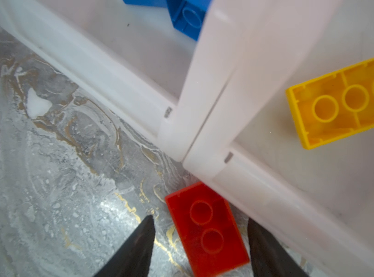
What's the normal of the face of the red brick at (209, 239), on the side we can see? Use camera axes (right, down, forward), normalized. [-0.16, -0.11, -0.98]
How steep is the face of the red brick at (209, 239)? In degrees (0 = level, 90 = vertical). 8 degrees
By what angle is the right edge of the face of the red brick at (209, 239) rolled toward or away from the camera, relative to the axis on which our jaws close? 5 degrees toward
